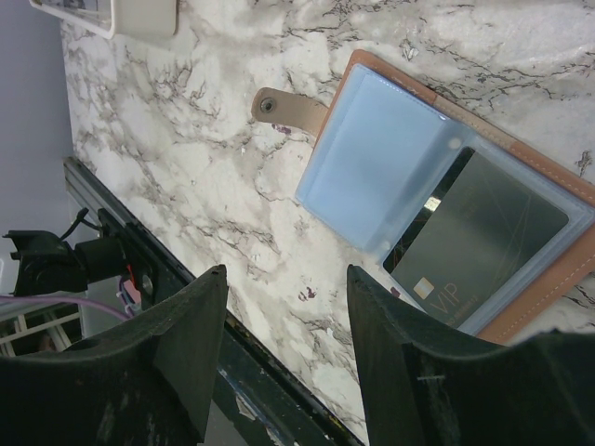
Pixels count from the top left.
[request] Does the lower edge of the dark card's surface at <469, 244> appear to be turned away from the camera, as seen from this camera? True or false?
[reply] true
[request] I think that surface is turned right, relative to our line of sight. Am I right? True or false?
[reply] false
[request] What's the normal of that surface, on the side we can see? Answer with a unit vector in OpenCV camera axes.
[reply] x=-0.73, y=0.18, z=-0.66
